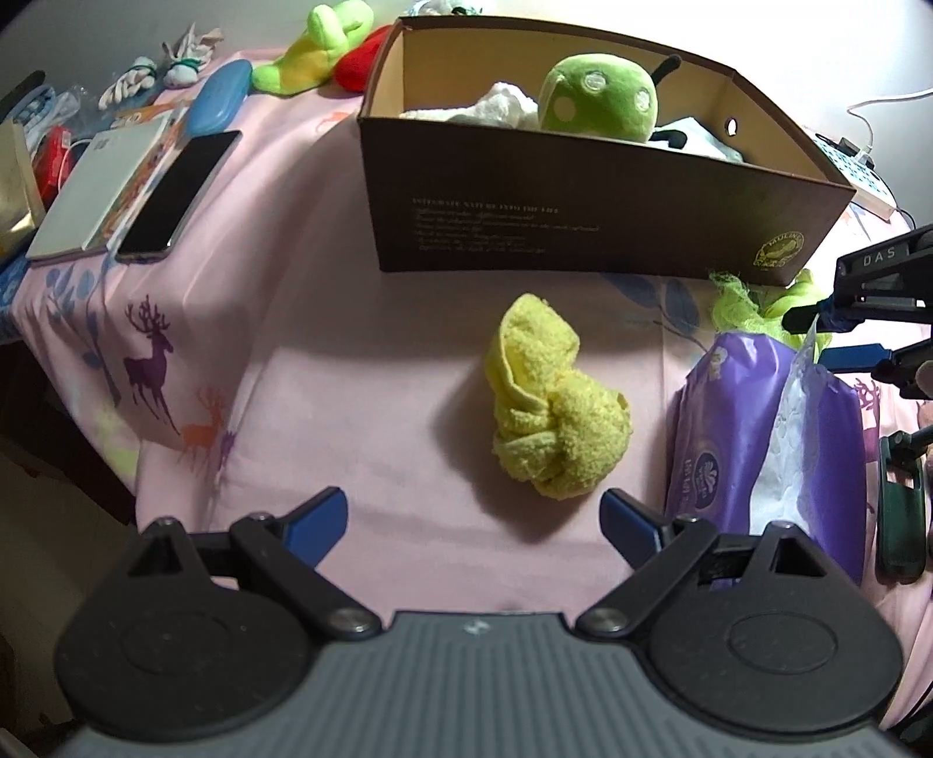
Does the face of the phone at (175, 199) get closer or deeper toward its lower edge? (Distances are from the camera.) closer
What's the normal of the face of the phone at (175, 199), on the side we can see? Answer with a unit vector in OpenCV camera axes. (0.01, -0.38, -0.93)
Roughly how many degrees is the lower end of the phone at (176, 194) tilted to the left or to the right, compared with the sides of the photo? to the left by 33°
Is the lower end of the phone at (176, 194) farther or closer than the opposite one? closer
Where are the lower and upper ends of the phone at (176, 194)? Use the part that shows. (132, 270) and (228, 122)
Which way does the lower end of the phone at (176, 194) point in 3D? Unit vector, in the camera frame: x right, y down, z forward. (-0.15, 0.92, -0.37)
